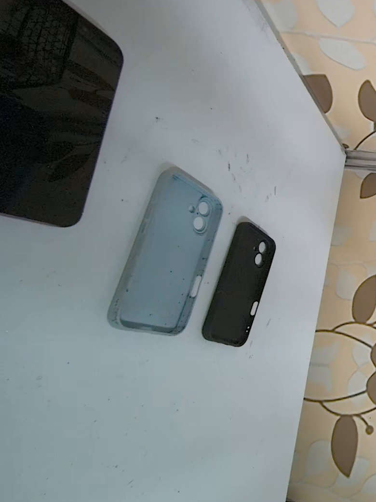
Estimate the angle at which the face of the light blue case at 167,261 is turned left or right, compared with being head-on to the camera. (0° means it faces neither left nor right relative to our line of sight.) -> Right by 46 deg.
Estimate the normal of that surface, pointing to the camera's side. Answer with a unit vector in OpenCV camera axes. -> x=0.74, y=0.06, z=-0.67
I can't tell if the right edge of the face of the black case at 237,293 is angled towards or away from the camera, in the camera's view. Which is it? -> Away.
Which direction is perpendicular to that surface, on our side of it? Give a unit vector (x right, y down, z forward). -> x=0.74, y=0.06, z=-0.67
